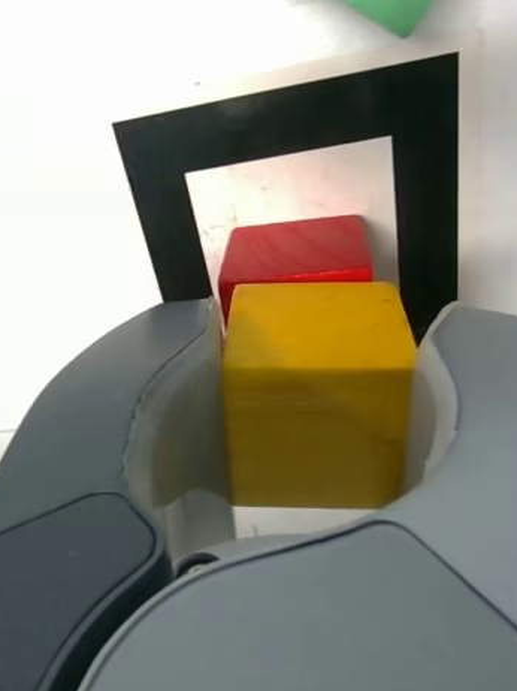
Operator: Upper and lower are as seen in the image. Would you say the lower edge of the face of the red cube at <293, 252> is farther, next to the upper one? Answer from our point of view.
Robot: nope
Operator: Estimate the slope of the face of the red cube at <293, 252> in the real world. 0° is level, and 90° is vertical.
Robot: 89 degrees
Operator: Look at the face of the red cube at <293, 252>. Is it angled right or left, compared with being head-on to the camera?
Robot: left
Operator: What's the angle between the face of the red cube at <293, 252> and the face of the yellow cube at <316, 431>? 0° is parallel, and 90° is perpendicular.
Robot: 83 degrees
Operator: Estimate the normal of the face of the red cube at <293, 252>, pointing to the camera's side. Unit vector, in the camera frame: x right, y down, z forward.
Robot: (-0.10, -0.84, -0.54)
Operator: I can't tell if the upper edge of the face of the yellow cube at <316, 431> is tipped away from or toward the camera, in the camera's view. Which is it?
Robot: toward the camera
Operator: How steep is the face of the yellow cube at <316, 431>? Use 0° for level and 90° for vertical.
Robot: 6 degrees
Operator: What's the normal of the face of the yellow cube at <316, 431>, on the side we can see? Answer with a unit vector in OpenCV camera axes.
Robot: (-0.05, 0.44, -0.90)
